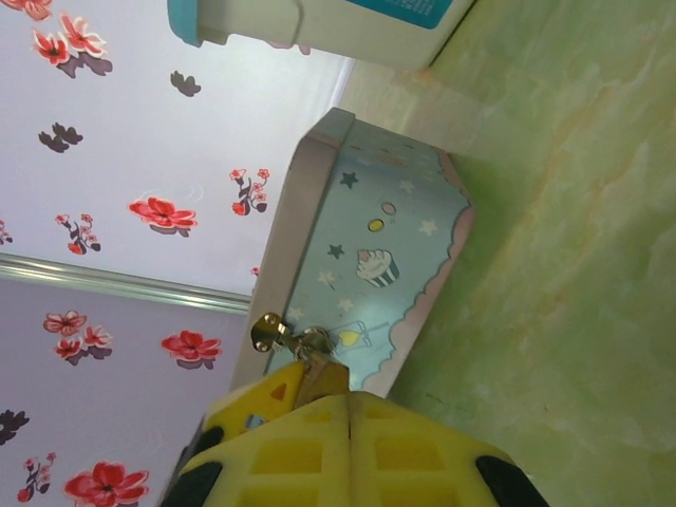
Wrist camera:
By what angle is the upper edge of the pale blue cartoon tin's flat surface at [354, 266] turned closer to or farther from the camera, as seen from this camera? Closer by 31°.
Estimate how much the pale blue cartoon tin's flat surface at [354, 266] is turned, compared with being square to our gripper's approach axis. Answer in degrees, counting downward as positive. 4
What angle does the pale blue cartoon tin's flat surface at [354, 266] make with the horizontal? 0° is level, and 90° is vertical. 83°.
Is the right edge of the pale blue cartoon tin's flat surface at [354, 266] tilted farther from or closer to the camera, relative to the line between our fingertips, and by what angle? Farther by 2°.
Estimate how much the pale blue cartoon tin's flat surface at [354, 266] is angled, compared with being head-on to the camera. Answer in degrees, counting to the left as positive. -4
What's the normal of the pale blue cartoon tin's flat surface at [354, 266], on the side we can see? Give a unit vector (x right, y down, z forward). [0.03, 0.48, -0.88]
